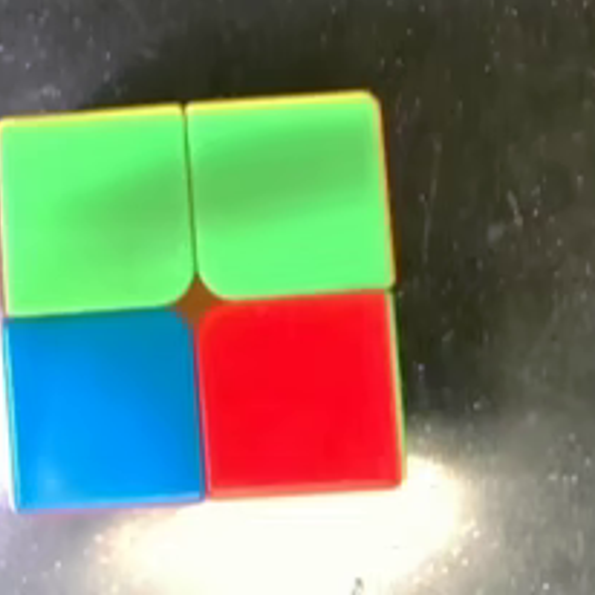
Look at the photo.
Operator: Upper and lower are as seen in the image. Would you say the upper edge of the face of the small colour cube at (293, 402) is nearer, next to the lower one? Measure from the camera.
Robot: yes
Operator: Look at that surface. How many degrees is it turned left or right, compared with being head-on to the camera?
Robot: 3 deg right
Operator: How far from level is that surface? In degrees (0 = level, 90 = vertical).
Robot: 2 deg
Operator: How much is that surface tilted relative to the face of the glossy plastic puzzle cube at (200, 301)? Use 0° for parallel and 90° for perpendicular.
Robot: 1 deg
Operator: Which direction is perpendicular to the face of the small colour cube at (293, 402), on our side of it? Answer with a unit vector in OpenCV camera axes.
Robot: x=0.06, y=0.20, z=-0.98
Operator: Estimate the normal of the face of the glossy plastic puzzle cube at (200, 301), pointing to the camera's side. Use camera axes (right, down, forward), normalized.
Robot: x=0.06, y=0.18, z=-0.98
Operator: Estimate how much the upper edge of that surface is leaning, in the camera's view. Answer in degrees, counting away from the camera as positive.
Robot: -11
